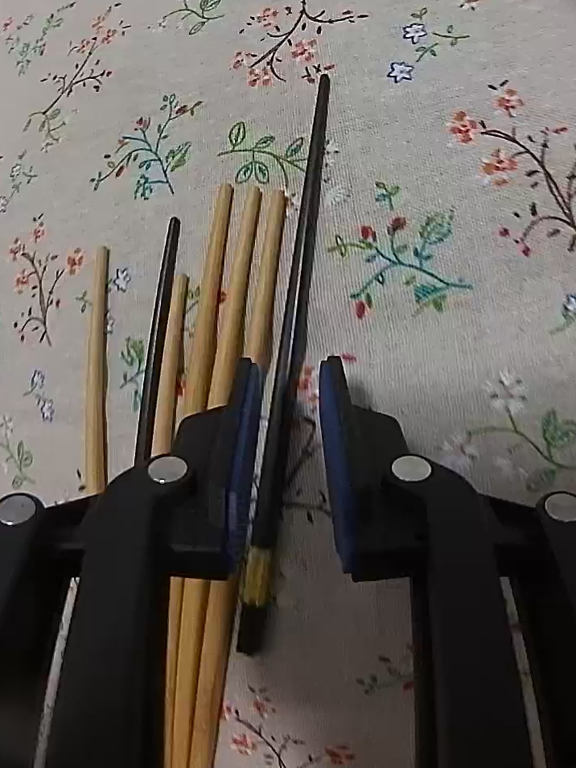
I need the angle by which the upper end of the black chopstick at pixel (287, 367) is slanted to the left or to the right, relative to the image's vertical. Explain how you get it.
Ends: upper (325, 75); lower (247, 654)
Result: Right by 8 degrees
